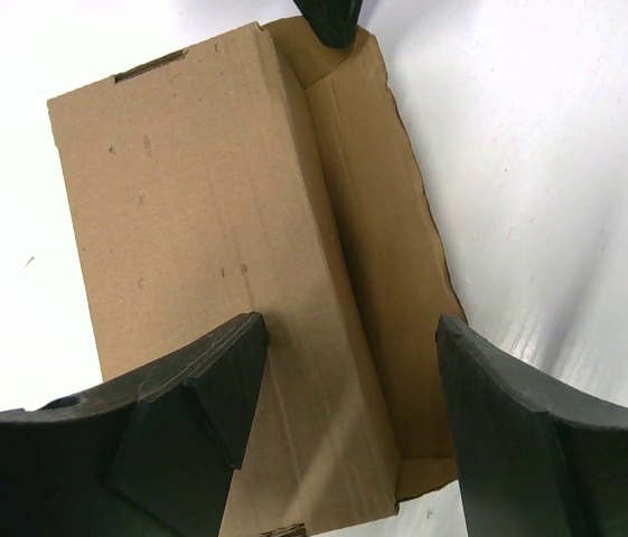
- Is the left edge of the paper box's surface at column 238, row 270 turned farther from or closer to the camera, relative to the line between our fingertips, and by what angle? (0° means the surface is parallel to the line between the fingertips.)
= farther by 9°
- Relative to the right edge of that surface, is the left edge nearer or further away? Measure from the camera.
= further away
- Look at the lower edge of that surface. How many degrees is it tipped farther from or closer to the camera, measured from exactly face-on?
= closer by 6°
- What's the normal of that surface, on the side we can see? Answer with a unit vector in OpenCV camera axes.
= (-0.28, -0.09, -0.96)
